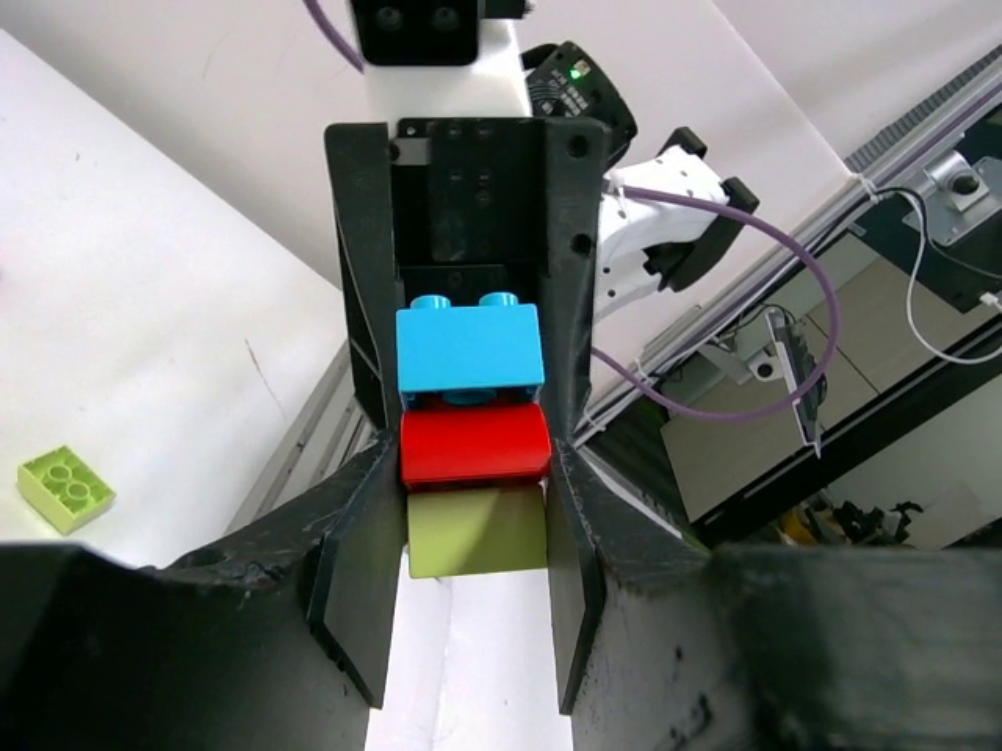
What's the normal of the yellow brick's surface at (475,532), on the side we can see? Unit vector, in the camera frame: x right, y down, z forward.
[0.07, 0.02, -1.00]

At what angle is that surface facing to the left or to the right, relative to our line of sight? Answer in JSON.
{"direction": "right", "degrees": 2}

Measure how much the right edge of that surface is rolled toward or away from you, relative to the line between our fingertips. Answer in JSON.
{"direction": "away", "degrees": 4}

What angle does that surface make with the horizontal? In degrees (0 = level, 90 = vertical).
64 deg

